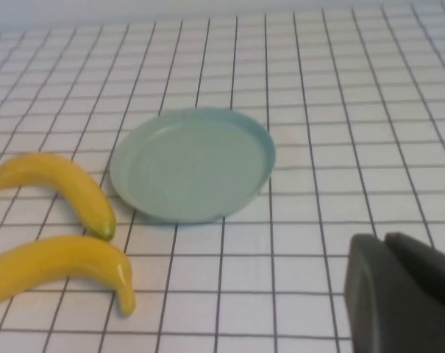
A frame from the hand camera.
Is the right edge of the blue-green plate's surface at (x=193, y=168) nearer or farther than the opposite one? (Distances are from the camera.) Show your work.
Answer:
Normal (right, down, forward): x=-0.10, y=-0.70, z=-0.71
Result: nearer
